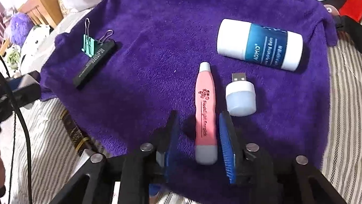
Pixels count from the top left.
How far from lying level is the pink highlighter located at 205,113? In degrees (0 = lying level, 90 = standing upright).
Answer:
0 degrees.
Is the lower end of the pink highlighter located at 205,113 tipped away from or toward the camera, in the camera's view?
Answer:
Toward.
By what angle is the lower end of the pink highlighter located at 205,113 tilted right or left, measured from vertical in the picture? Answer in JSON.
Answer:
{"direction": "none", "degrees": 0}
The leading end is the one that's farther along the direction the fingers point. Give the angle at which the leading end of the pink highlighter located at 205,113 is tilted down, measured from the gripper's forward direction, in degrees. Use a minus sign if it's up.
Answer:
-41
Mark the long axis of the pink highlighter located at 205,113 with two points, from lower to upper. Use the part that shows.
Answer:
205,165 and 205,62
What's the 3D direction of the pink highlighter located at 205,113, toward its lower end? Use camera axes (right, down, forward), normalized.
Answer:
[-0.07, 0.91, -0.41]
